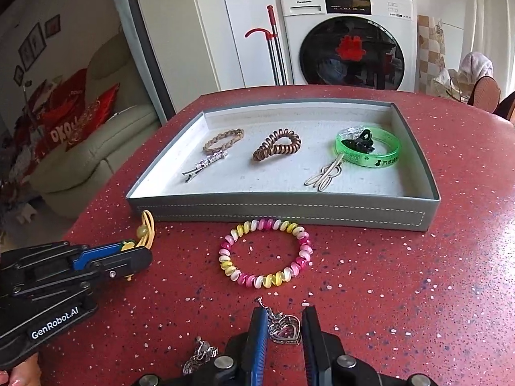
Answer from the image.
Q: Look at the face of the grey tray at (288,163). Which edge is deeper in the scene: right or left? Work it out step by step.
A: Normal (right, down, forward): (-0.22, -0.75, -0.63)
Result: left
